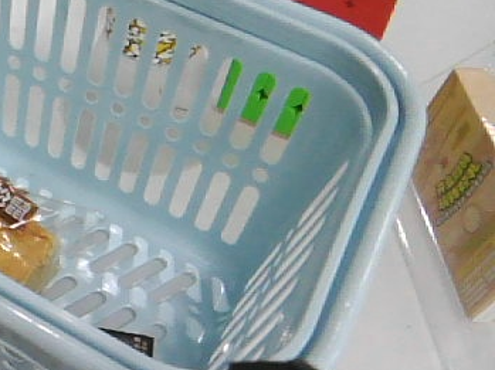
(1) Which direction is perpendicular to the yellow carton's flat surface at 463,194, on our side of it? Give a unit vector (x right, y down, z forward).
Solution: x=-0.94, y=-0.05, z=-0.35
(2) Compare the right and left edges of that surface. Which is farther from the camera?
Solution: Left
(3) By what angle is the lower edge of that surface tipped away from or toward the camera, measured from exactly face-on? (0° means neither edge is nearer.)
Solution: Toward by 6°
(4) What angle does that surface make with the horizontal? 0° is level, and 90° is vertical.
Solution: 89°
